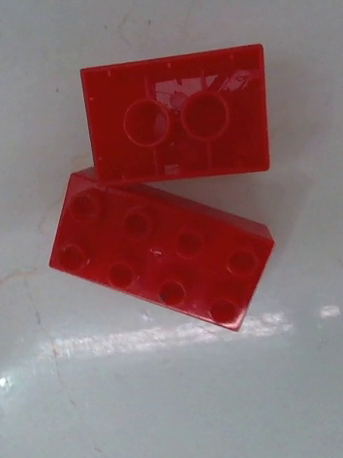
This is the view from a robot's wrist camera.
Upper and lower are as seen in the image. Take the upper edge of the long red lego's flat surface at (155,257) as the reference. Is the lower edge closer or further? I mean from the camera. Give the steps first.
Normal (right, down, forward): x=-0.11, y=0.25, z=-0.96
Result: further
